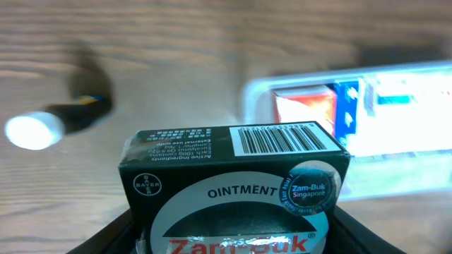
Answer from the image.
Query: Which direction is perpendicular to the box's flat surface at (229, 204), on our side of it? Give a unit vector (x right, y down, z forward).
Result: (0.04, 0.36, -0.93)
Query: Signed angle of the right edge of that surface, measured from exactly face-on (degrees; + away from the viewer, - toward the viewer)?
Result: 4
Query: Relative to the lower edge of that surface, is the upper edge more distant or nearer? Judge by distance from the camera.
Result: nearer
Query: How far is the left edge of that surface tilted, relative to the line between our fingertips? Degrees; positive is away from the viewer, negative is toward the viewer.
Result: -3
